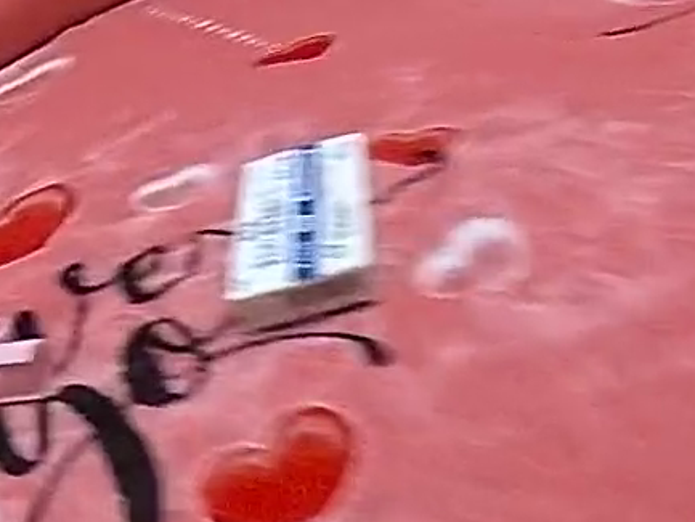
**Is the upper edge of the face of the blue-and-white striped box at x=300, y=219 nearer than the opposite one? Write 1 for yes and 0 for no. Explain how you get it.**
Normal (right, down, forward): [-0.28, -0.79, -0.54]
Result: 0

